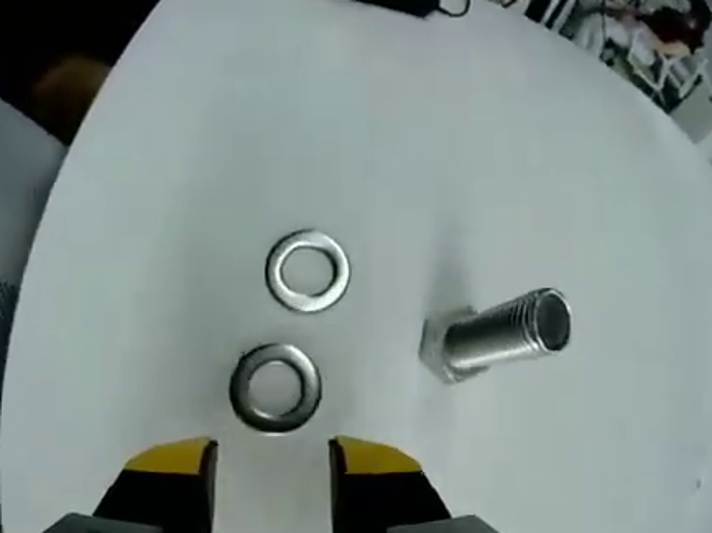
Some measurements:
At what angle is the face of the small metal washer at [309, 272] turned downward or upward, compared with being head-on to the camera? up by 17 degrees
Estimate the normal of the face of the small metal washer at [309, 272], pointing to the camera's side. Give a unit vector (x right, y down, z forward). x=0.19, y=-0.31, z=-0.93
